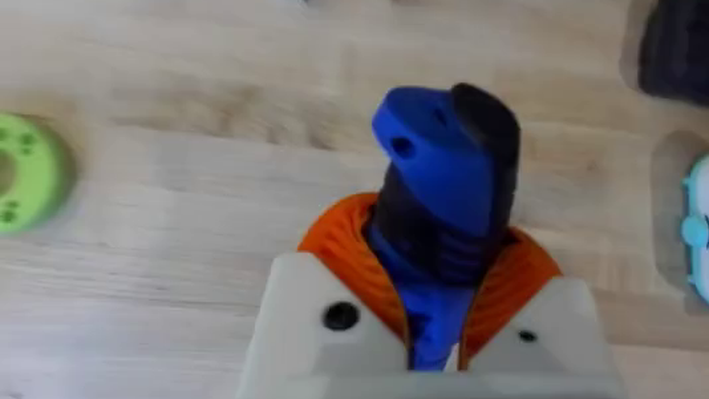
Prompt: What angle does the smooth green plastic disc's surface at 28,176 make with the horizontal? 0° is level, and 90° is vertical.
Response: 1°

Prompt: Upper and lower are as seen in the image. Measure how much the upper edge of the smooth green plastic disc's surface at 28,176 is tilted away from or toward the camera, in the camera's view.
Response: Away from the camera by 4°

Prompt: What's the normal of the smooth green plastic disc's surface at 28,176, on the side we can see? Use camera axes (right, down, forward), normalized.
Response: x=-0.05, y=-0.01, z=-1.00

